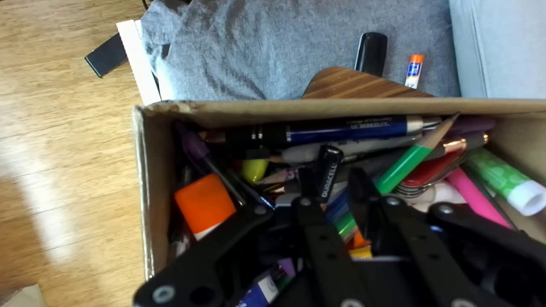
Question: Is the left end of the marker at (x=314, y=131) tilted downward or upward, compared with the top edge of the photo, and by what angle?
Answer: down by 4°

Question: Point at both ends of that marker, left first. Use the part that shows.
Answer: (x=200, y=138) and (x=440, y=123)

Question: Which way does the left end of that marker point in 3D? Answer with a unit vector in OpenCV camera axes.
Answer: (-0.99, 0.06, 0.10)

